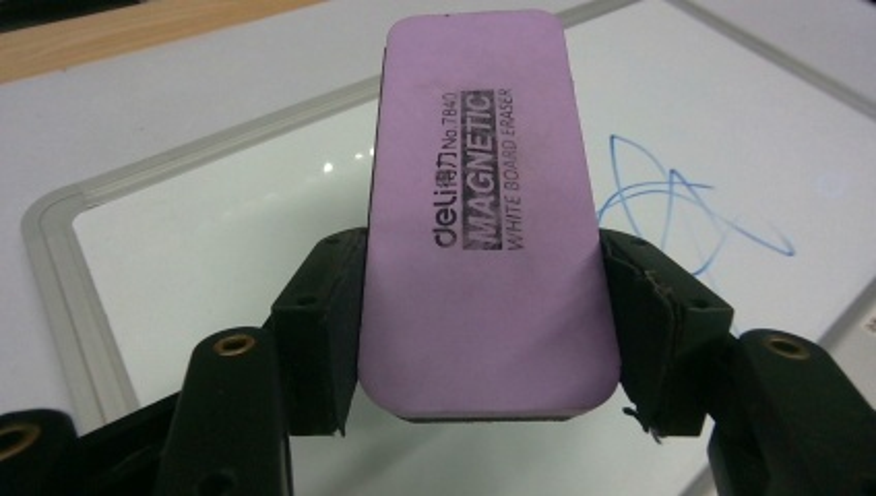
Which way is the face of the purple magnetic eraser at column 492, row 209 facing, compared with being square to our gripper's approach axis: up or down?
Up.
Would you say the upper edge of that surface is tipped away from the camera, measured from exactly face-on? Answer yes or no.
Yes.
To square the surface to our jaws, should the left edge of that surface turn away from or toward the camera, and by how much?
Turn it toward the camera by 3°.
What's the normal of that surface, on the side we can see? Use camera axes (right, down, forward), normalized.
x=-0.06, y=-0.39, z=-0.92
